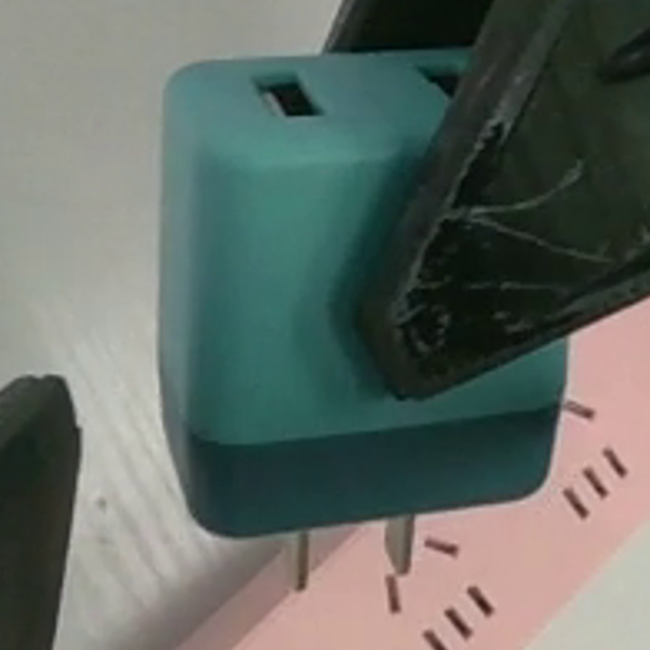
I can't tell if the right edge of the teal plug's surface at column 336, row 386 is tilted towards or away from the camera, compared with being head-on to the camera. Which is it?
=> away
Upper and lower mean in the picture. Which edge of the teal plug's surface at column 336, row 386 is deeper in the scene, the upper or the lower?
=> lower
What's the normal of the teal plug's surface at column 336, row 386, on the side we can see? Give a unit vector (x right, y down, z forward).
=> (0.22, 0.48, -0.85)
